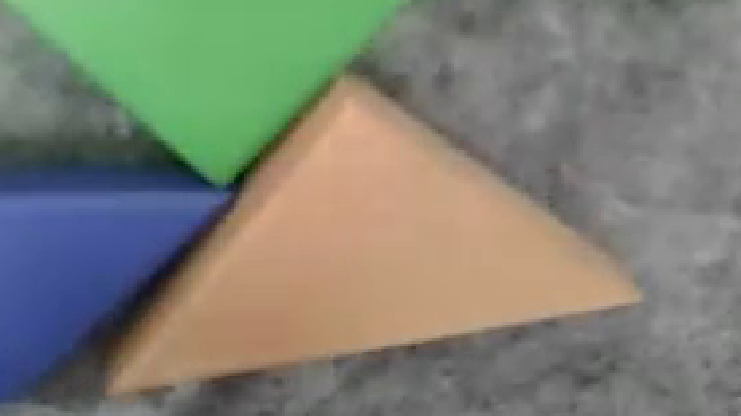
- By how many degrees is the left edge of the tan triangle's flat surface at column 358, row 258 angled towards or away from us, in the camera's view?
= 15° towards.
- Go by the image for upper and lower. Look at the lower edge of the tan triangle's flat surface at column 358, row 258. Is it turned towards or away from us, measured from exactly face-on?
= Away.
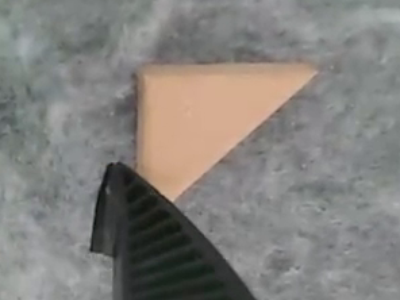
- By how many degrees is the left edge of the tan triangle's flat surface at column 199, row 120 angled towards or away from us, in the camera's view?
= 16° towards.
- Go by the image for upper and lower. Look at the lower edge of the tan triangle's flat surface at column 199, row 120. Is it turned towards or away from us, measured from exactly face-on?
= Away.
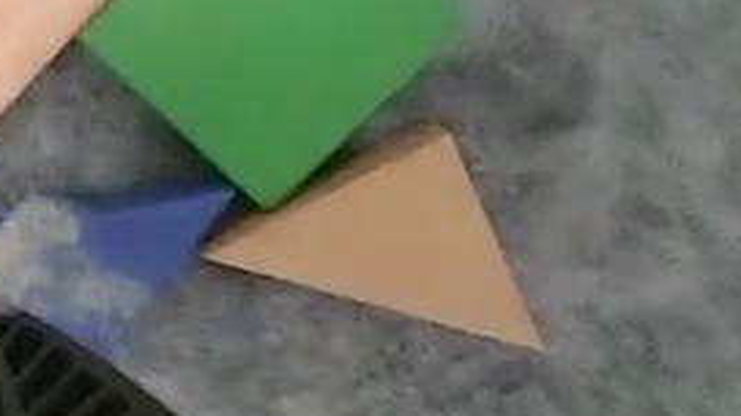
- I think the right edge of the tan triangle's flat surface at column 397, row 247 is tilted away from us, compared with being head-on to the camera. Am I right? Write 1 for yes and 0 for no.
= 1
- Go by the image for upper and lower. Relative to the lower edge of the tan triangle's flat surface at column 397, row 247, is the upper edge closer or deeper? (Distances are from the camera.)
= Closer.
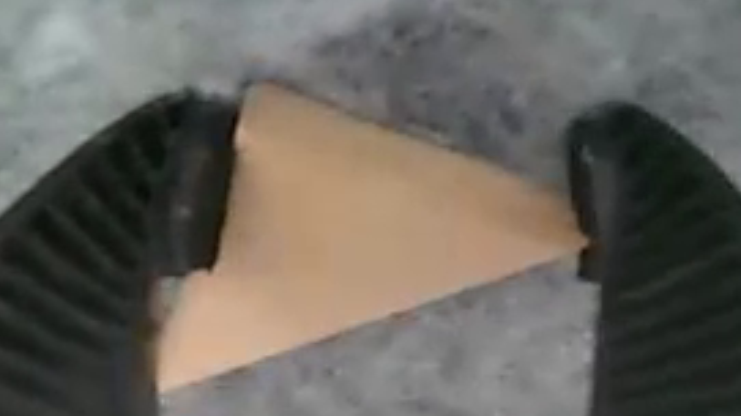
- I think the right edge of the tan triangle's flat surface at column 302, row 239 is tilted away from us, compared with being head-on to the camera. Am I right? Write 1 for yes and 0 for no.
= 1
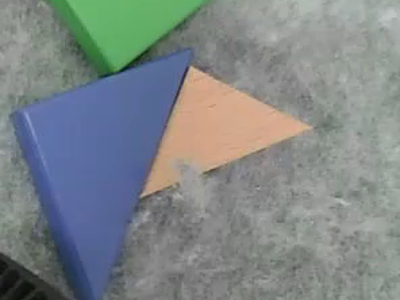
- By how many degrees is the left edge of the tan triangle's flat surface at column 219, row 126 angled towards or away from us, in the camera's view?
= 34° towards.
